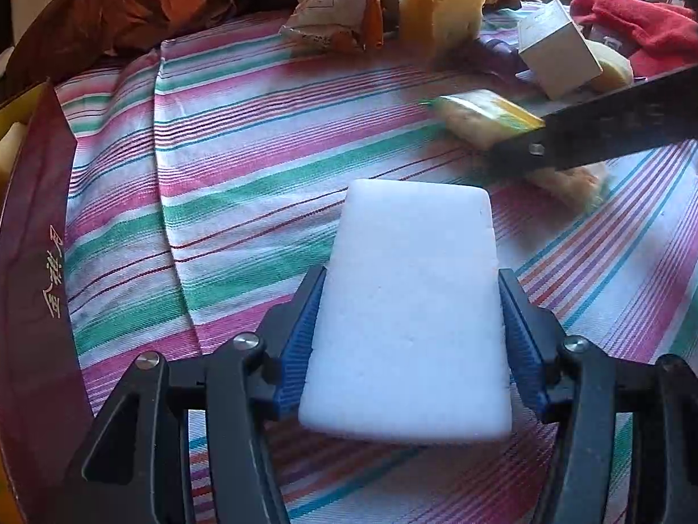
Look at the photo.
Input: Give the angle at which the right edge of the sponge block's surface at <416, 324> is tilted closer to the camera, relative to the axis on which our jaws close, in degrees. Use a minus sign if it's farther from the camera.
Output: -2
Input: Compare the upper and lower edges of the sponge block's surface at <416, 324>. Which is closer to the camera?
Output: The lower edge
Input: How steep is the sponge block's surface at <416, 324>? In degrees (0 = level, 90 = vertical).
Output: 5°
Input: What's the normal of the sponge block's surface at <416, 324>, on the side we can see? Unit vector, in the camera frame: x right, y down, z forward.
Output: x=-0.08, y=-0.56, z=-0.83
